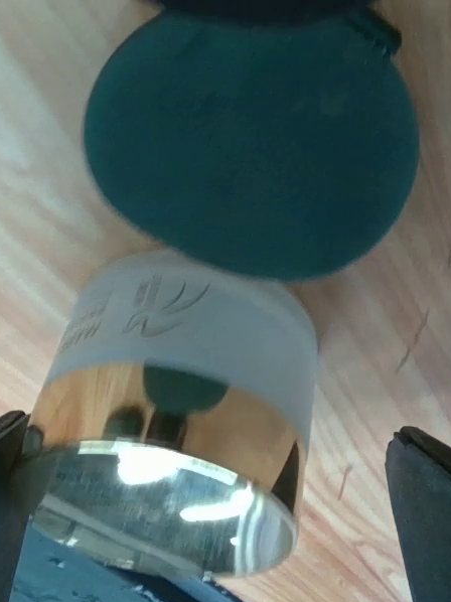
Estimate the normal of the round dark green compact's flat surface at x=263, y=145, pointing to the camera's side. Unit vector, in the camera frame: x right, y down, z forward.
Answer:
[-0.05, 0.72, -0.69]
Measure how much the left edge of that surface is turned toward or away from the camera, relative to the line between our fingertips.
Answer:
4 degrees away from the camera.
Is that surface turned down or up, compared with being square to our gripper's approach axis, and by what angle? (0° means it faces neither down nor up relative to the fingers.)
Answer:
1 degree down.
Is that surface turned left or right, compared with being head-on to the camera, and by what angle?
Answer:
1 degree left.
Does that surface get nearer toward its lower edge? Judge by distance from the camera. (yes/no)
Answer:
No.
